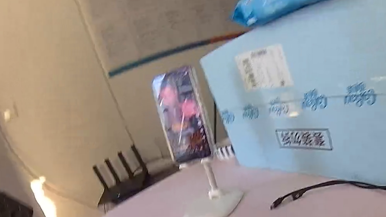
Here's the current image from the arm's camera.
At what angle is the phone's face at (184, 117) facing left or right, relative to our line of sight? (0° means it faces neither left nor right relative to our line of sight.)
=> 28 deg left.
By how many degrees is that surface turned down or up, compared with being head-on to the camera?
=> 4 deg down.
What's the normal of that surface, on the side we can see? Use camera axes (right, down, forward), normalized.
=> (-0.45, 0.04, -0.89)
